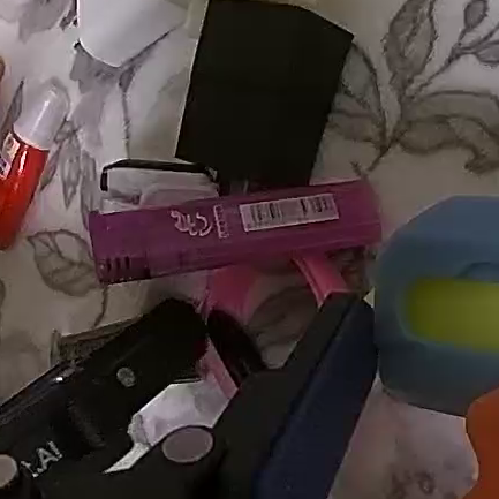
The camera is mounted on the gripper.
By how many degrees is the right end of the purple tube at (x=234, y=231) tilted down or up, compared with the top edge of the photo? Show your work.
Ends: right (x=377, y=206); left (x=91, y=253)
Result: Up by 9°

